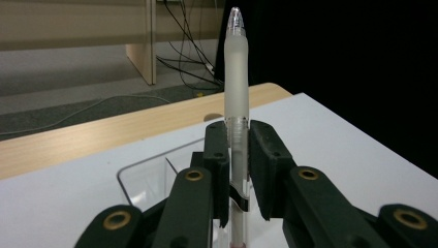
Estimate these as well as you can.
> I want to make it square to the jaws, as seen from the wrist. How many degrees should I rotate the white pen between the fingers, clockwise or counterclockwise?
Turn it clockwise by 1°.
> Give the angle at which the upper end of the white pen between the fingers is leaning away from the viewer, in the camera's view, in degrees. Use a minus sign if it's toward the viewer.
5
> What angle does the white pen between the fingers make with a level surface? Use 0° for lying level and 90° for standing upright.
46°.
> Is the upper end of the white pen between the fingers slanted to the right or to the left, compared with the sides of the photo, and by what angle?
To the left by 1°.
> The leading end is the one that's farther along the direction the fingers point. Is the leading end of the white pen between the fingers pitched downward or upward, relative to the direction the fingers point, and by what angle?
Upward by 67°.
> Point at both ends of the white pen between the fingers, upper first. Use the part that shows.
(x=235, y=7) and (x=239, y=247)
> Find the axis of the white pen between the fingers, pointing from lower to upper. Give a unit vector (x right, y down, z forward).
x=-0.01, y=-1.00, z=0.08
